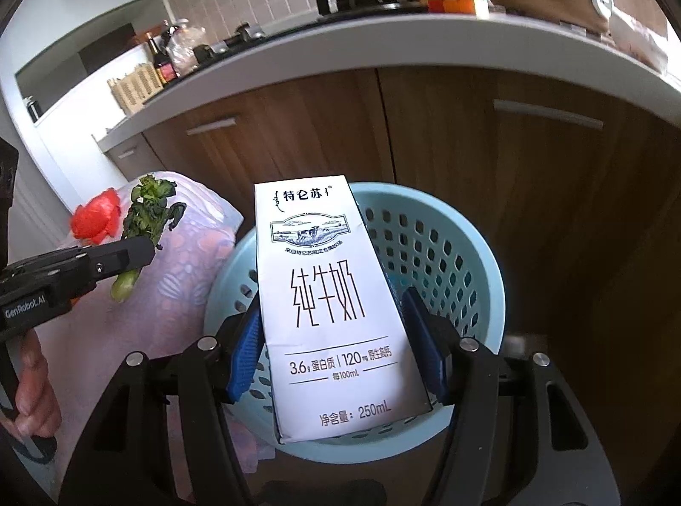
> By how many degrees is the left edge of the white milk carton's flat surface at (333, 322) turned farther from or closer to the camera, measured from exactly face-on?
1 deg closer to the camera
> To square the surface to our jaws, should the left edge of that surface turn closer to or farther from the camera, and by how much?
Turn it 2 deg farther from the camera
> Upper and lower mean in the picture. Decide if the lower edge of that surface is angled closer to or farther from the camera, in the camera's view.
Closer to the camera
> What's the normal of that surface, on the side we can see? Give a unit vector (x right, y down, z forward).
x=0.04, y=-0.59, z=-0.80
